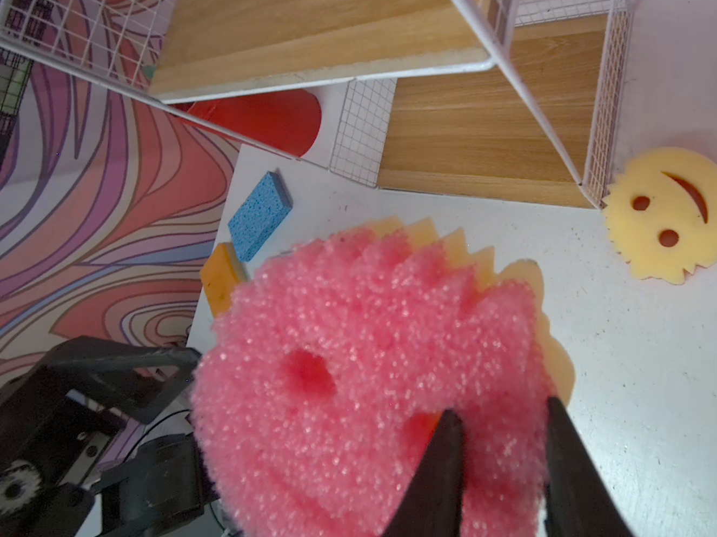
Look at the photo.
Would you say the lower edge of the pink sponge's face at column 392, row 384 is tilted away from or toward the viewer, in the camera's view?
away

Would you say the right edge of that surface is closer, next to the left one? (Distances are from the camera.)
yes

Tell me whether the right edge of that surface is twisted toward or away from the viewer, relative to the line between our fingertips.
toward

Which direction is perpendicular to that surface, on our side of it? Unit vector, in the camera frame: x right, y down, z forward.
(-0.60, 0.19, -0.78)

